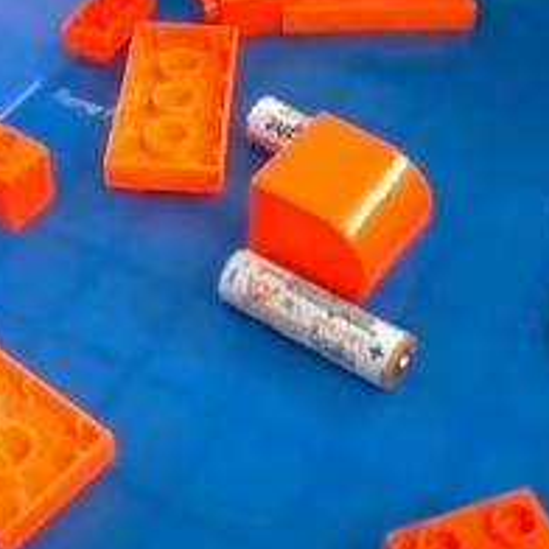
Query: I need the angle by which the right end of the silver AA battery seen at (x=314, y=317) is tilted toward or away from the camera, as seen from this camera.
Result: 17° toward the camera
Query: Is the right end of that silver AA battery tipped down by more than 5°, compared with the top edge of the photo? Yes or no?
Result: yes
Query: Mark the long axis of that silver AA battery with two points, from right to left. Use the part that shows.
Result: (x=407, y=365) and (x=223, y=270)
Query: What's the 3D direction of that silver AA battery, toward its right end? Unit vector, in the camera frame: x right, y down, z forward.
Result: (0.84, 0.43, -0.33)
